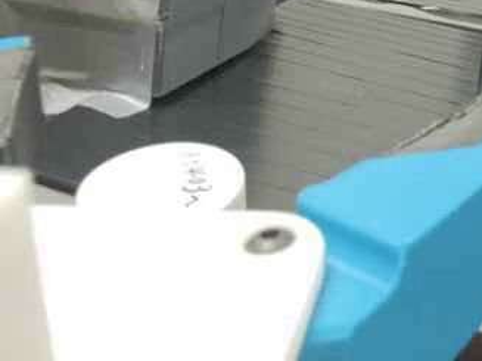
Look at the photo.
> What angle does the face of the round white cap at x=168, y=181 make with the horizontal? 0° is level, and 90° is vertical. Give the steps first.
Normal (right, down, forward): x=-0.02, y=-0.66, z=-0.75
Up: x=-0.46, y=0.42, z=-0.78
Result: 72°
